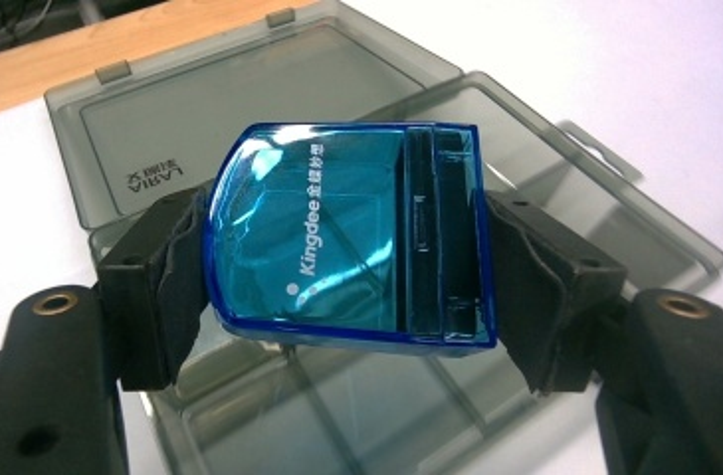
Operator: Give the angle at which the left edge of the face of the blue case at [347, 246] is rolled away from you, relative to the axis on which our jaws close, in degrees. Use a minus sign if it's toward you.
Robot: 5
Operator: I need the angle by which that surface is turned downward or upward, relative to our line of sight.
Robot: 19 degrees upward
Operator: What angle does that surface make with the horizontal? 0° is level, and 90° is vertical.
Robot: 14 degrees
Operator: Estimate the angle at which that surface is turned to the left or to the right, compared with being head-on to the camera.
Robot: 0 degrees
